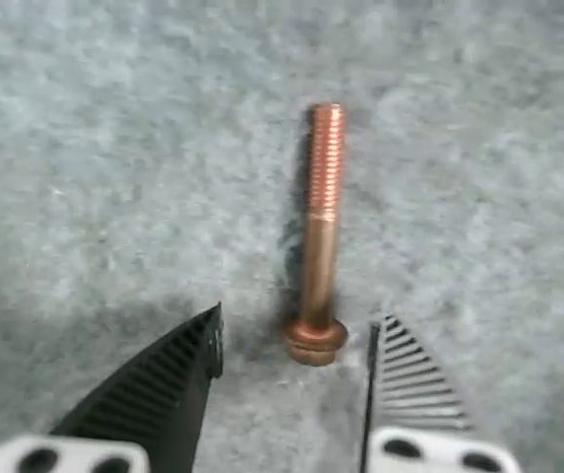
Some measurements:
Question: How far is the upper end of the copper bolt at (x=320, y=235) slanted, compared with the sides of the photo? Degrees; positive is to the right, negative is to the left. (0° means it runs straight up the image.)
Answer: 4

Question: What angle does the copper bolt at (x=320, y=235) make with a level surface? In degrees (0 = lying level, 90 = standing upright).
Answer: 2°.

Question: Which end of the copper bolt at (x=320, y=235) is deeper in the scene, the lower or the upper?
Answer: Lower.

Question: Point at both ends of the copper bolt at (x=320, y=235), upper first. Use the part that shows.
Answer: (x=329, y=103) and (x=312, y=365)

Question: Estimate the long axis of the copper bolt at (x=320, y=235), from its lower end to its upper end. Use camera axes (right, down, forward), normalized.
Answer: x=0.03, y=-0.94, z=-0.34

